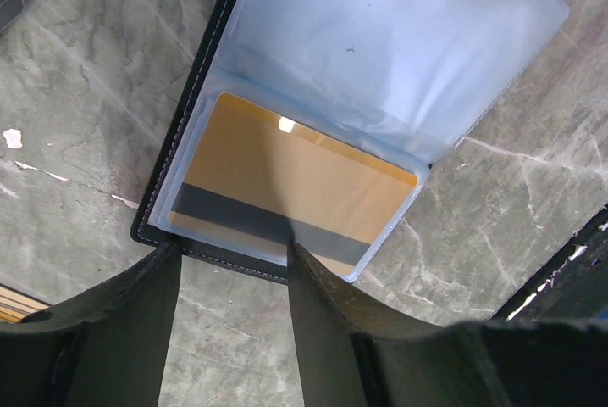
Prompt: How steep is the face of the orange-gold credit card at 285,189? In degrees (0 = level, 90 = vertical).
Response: 1 degree

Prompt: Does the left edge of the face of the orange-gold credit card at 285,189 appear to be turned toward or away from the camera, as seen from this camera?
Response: toward

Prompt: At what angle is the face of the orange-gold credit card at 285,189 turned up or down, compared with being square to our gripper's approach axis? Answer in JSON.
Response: {"direction": "up", "degrees": 21}

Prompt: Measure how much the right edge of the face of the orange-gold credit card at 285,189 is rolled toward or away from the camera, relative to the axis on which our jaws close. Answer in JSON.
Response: {"direction": "away", "degrees": 8}

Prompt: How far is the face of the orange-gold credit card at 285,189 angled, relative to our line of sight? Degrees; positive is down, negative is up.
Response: 28

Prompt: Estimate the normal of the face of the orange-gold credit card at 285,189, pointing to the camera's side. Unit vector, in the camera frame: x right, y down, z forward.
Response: x=0.27, y=0.49, z=-0.83

